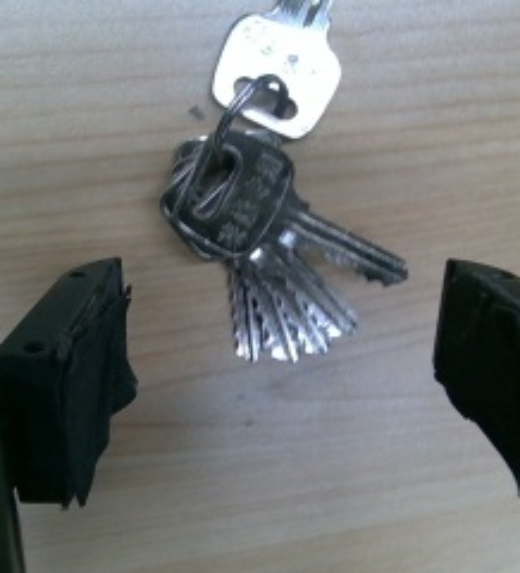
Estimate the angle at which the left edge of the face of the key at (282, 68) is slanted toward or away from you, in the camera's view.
13° toward
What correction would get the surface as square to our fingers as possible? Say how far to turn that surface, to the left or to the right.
Turn it 8° left
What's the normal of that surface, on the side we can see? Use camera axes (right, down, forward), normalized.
[0.19, 0.28, -0.94]
